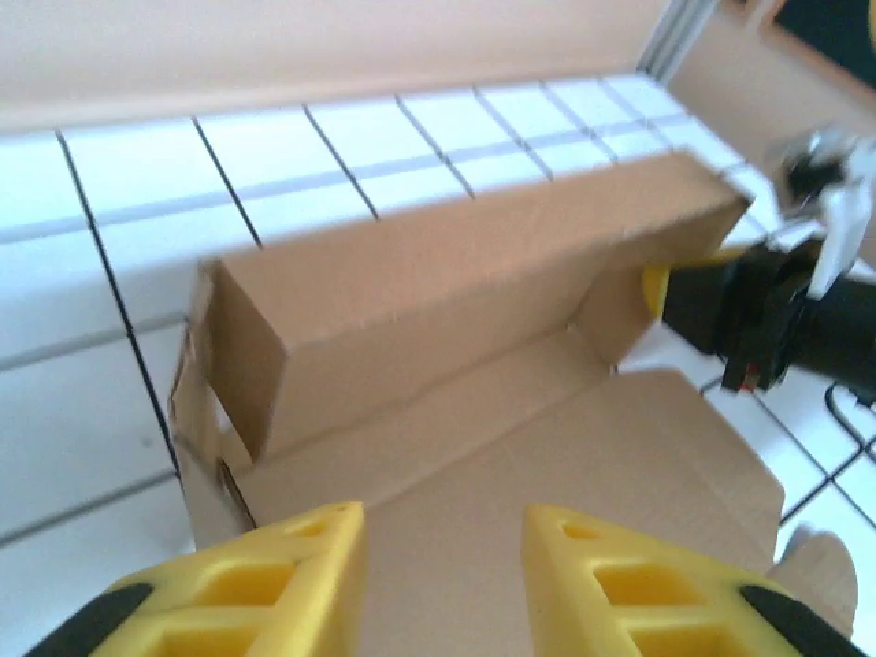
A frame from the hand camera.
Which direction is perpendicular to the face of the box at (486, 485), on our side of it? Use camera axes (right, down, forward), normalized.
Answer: x=0.23, y=-0.59, z=-0.77
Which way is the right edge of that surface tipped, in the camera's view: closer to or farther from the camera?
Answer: Farther from the camera.
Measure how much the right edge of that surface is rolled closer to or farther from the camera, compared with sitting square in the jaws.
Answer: 14 deg farther from the camera.
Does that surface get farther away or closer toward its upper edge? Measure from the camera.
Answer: Farther away.
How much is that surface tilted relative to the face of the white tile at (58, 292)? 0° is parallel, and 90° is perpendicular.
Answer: 1 deg.
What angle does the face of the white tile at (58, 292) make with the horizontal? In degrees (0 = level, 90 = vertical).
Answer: 0 deg.
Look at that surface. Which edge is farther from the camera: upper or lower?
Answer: The upper edge.
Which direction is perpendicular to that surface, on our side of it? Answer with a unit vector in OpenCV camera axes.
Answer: x=0.24, y=-0.58, z=-0.78
